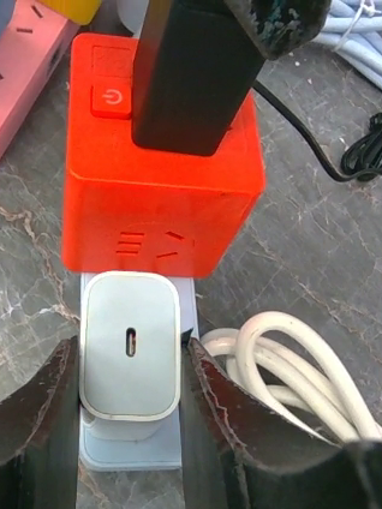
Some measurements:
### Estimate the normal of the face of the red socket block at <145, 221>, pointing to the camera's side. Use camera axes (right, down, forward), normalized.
(0.10, 0.84, -0.54)

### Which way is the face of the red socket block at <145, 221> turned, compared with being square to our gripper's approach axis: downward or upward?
Down.

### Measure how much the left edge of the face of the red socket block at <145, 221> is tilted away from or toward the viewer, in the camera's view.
Toward by 6 degrees.

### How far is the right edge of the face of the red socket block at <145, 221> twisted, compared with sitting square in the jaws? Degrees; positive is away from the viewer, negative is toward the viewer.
3

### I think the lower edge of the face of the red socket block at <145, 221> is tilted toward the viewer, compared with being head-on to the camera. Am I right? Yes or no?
No.

